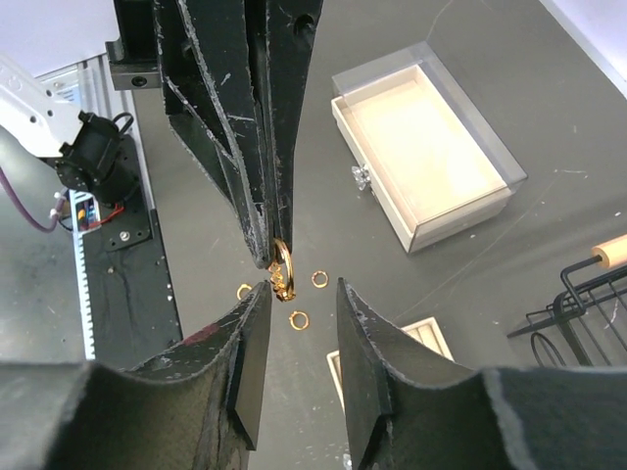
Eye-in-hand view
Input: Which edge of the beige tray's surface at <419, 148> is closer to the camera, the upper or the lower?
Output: the lower edge
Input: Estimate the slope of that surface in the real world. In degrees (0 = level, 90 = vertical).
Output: 1 degree
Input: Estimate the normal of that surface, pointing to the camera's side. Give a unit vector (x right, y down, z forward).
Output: [-0.13, -0.36, -0.92]
